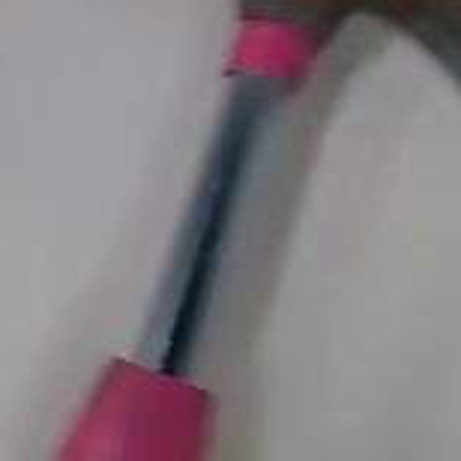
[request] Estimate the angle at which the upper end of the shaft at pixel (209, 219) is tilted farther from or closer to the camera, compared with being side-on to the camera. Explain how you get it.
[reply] Ends: upper (260, 70); lower (156, 370)
Axis, lower to upper (right, down, forward): [0.33, -0.94, 0.04]
Result: farther from the camera by 3 degrees
